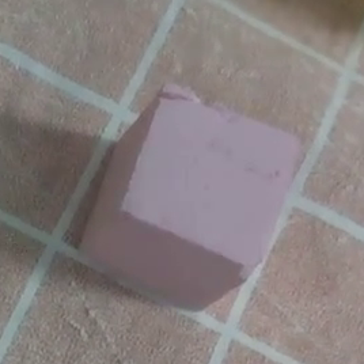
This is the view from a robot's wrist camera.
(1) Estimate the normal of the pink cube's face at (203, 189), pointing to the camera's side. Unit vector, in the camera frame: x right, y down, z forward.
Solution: [0.36, -0.38, -0.86]
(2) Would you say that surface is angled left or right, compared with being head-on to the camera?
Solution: right
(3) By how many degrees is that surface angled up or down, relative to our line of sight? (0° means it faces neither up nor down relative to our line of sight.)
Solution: 23° up
